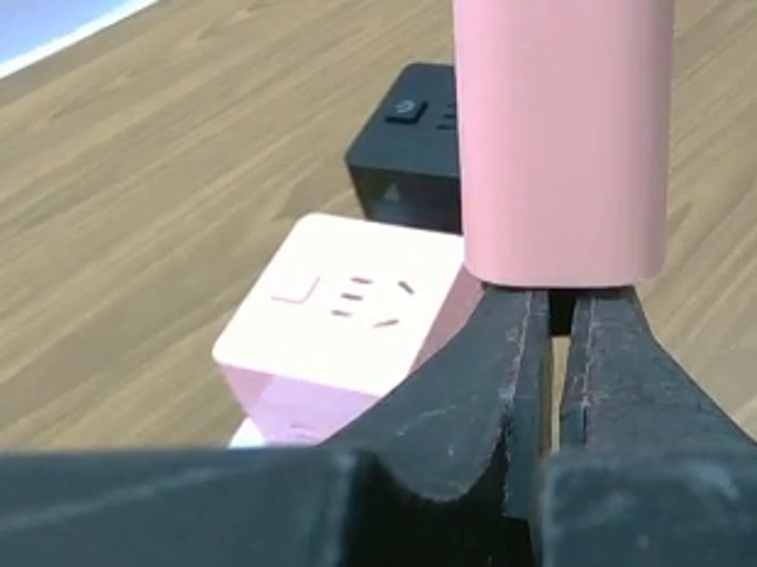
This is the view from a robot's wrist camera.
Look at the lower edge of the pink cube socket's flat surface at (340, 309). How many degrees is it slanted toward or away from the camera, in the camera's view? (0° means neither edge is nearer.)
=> toward the camera by 40°
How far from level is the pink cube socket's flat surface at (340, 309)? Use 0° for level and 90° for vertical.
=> 2°
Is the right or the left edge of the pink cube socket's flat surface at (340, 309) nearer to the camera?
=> the right edge
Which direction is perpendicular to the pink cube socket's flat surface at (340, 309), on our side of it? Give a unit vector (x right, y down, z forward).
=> [-0.23, -0.63, -0.74]
